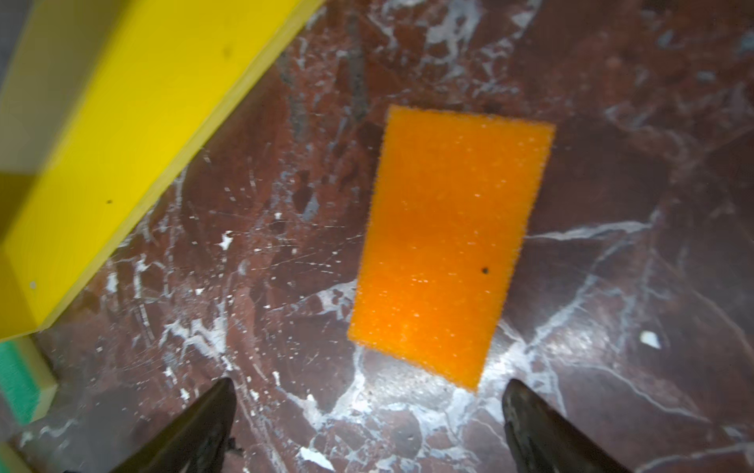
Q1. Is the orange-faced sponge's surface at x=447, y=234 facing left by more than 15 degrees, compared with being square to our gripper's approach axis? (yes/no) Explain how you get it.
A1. Normal (right, down, forward): x=-0.34, y=0.13, z=-0.93
Fingers: x=-0.05, y=-0.44, z=0.89
Result: yes

